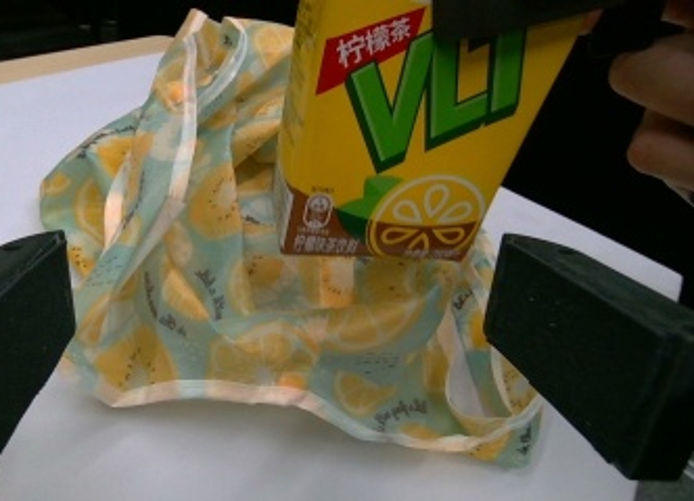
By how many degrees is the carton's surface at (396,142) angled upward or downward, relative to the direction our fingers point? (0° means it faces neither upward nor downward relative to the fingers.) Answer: 16° downward
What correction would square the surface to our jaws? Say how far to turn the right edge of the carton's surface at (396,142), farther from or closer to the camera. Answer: turn it 1° farther from the camera
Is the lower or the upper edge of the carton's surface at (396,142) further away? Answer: the lower edge
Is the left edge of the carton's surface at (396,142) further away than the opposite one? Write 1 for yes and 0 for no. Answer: 0
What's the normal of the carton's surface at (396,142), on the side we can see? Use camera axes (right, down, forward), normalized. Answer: [0.15, 0.57, -0.81]
